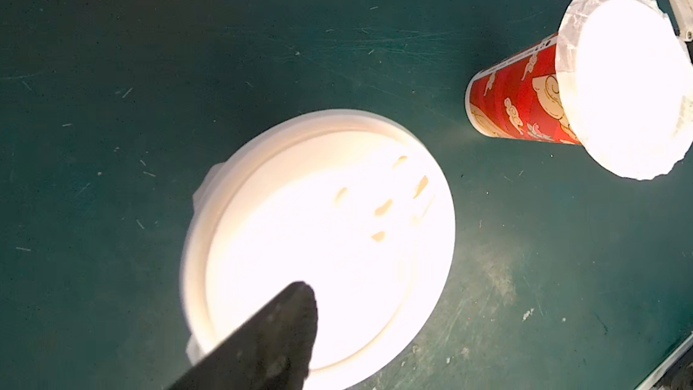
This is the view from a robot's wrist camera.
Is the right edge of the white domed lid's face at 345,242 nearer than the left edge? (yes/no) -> no
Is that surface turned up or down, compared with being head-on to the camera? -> down
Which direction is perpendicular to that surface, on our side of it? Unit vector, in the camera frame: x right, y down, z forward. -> [0.13, 0.17, -0.98]
